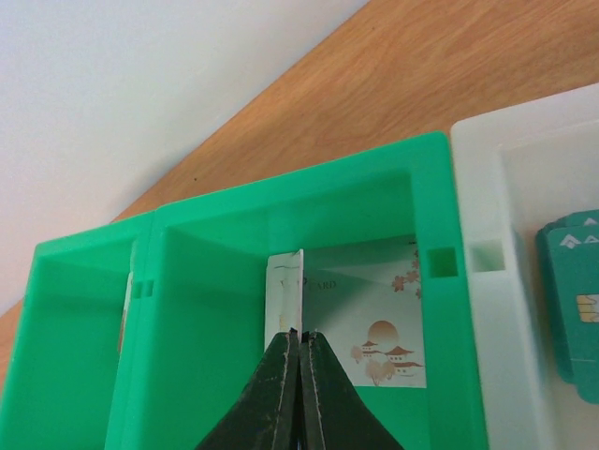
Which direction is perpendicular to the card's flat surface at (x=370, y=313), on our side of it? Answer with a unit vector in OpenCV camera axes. [-0.56, -0.21, -0.80]
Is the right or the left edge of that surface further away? Left
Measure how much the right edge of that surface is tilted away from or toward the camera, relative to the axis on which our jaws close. 34 degrees toward
